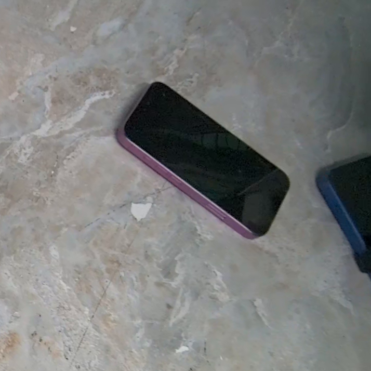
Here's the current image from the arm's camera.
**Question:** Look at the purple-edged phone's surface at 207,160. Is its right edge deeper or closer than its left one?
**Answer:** Deeper.

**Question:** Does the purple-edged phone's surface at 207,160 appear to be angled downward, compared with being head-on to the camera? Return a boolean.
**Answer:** False

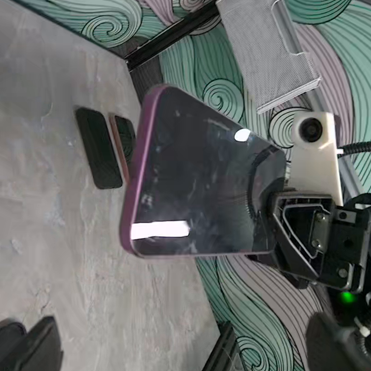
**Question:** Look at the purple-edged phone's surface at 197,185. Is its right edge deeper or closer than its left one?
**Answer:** Deeper.

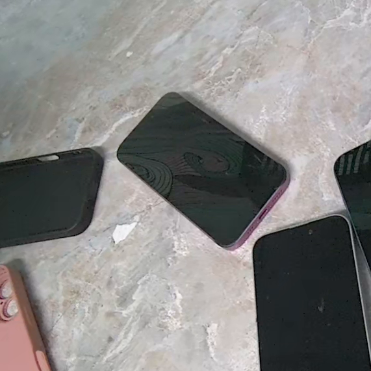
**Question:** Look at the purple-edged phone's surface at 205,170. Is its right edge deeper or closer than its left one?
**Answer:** Closer.

